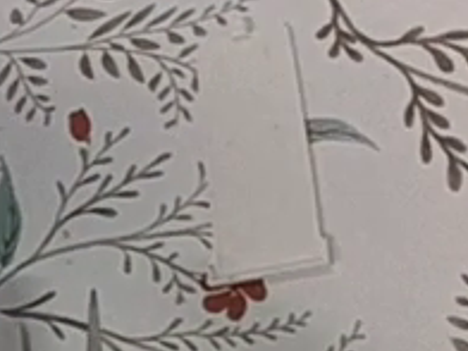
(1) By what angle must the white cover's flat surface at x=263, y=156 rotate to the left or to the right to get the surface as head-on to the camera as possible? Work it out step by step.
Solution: Normal (right, down, forward): [-0.37, -0.37, -0.85]
Result: turn it 22 degrees to the right
